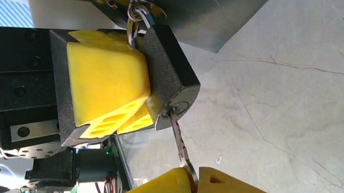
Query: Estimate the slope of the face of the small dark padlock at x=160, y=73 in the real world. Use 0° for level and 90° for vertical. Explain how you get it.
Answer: Normal (right, down, forward): [-0.82, 0.13, -0.56]
Up: [-0.90, -0.08, -0.43]
Result: 15 degrees
